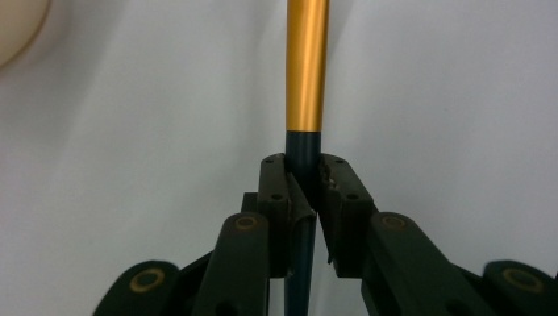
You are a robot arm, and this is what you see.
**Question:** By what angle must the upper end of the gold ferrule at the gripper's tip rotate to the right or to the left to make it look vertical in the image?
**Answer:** turn it left by 3°

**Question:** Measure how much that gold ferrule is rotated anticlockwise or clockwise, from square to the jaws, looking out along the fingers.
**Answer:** clockwise by 2°

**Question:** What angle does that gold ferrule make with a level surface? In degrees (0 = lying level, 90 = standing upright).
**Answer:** 13°

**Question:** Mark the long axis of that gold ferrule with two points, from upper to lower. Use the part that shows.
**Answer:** column 311, row 0 and column 304, row 131

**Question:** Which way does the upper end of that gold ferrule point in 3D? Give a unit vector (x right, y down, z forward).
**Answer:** (0.04, -0.98, -0.19)

